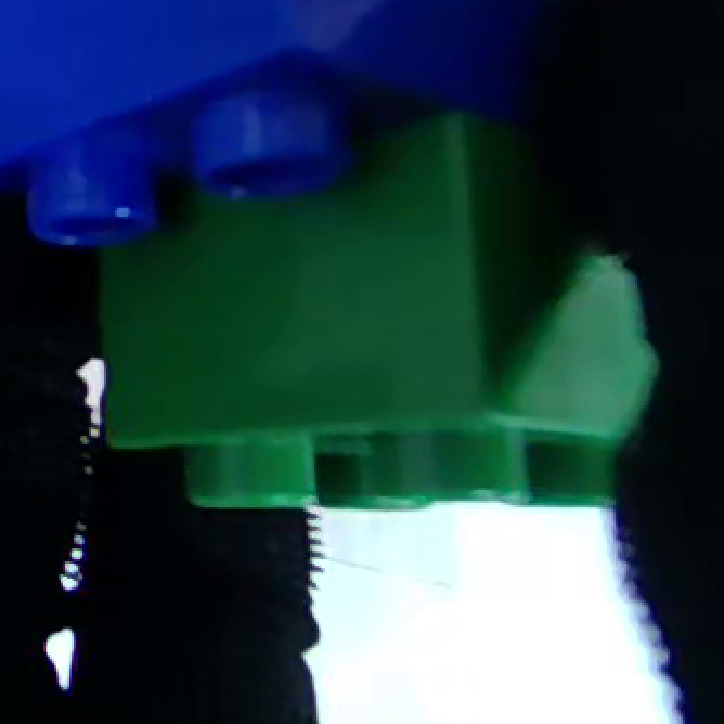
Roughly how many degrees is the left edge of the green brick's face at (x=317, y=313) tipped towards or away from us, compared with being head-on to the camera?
Away from us by 31°.
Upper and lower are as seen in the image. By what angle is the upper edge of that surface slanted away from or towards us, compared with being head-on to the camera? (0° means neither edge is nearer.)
Away from us by 8°.
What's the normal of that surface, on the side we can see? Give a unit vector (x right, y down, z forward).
(-0.48, -0.09, -0.87)
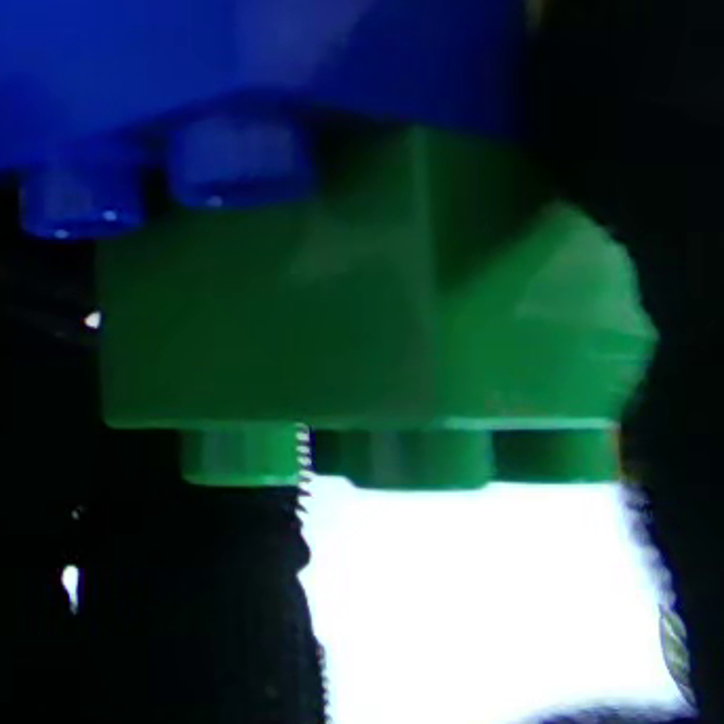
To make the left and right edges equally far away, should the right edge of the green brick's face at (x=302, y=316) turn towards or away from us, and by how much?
Turn it away from us by 30°.
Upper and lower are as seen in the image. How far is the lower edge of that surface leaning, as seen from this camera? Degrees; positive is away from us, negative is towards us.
4
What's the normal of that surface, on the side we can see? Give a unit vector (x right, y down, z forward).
(-0.45, 0.09, -0.89)
